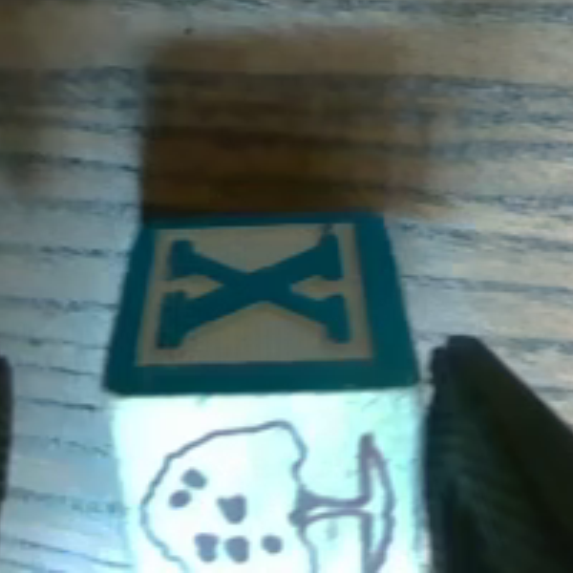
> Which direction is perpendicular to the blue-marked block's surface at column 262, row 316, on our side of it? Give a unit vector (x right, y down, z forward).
(0.02, -0.76, -0.65)
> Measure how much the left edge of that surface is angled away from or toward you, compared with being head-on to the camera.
0°
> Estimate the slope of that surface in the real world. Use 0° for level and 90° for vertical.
87°
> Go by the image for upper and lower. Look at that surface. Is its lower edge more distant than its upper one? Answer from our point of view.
nope
